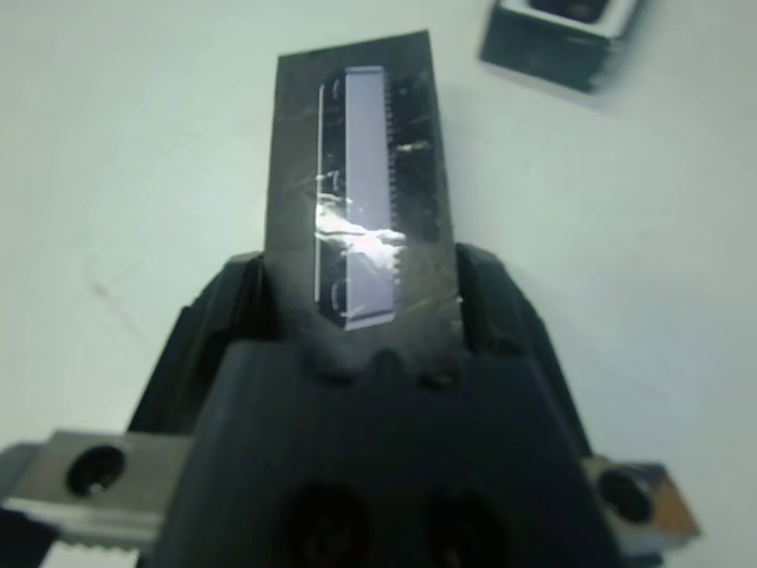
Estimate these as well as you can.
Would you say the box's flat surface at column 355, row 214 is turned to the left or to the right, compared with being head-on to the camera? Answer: left
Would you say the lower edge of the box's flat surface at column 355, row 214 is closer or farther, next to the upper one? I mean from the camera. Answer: closer
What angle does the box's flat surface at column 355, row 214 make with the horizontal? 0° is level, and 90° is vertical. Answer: 3 deg
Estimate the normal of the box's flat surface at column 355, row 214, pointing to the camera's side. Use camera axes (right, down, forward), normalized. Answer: x=-0.11, y=-0.28, z=-0.95
